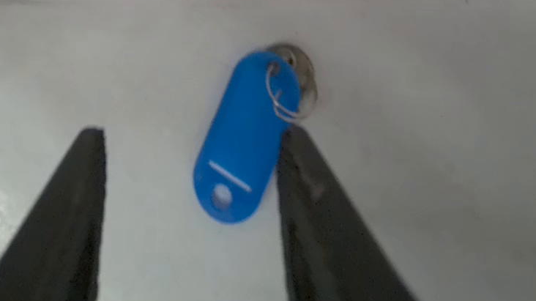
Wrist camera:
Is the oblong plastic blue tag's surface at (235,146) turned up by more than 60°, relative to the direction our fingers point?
nope
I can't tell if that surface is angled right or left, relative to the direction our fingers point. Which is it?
left
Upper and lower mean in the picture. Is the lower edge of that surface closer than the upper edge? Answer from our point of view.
nope
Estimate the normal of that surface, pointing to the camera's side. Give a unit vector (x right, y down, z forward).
[-0.03, 0.22, -0.98]
